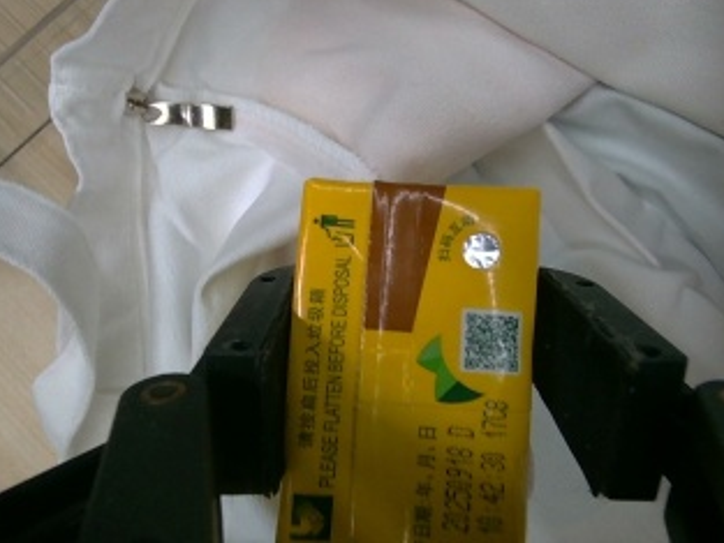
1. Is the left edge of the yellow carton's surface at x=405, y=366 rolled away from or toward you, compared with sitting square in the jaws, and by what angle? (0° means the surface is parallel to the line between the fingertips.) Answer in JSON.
{"direction": "away", "degrees": 3}
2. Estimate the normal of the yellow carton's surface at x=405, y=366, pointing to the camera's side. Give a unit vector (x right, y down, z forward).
x=-0.07, y=-0.09, z=-0.99
